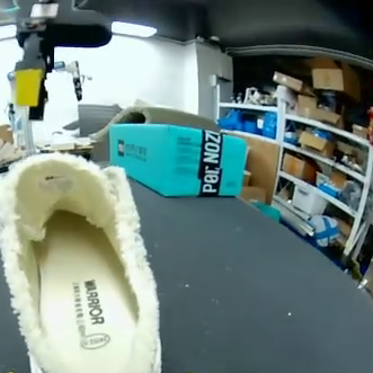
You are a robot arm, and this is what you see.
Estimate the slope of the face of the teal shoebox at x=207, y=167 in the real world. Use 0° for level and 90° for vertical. 89°.
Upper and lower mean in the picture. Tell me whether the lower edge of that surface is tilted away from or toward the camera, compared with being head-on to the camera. Away.
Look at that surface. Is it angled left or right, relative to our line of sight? Right.
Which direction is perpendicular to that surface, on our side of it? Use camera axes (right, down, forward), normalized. (0.57, 0.27, -0.78)
